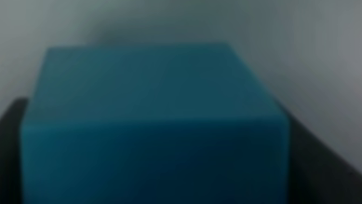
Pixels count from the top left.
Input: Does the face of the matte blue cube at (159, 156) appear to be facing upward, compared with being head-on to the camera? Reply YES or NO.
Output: NO
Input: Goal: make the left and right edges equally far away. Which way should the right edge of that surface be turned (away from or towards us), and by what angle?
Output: Turn it 8° towards us.
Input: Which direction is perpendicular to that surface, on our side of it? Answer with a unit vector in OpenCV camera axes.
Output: [0.16, 0.35, -0.92]
